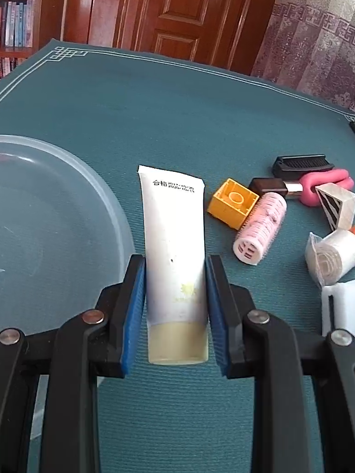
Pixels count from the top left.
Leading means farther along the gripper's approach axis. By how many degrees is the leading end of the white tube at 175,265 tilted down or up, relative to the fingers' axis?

Up by 45 degrees

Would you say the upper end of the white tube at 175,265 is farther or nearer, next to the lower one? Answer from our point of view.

Farther

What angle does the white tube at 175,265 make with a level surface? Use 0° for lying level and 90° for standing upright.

15 degrees

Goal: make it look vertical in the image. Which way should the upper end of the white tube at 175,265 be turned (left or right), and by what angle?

Turn it right by 2 degrees

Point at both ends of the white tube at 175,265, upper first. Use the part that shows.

171,164 and 178,364

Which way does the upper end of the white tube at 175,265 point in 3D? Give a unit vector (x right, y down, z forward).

(-0.04, -0.93, 0.36)

